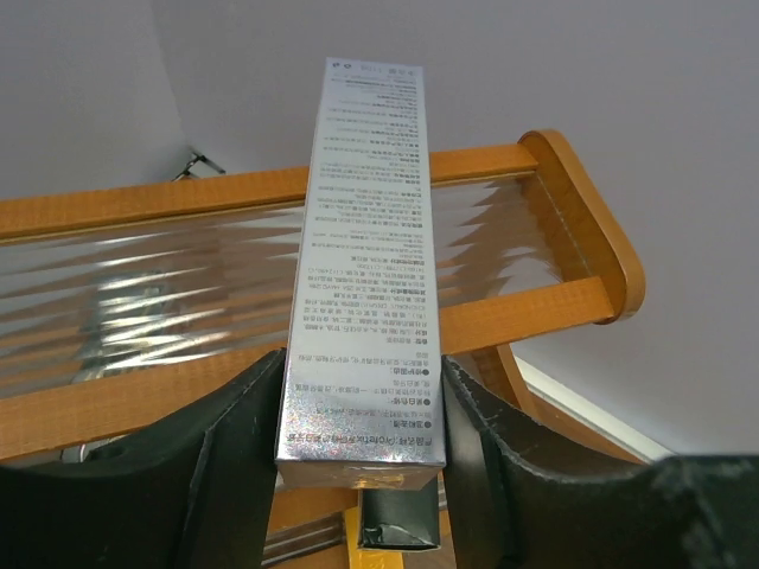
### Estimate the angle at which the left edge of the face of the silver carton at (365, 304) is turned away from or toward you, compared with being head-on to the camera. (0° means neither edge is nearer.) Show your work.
Normal (right, down, forward): (0.10, -0.50, -0.86)
Result: toward me by 4°

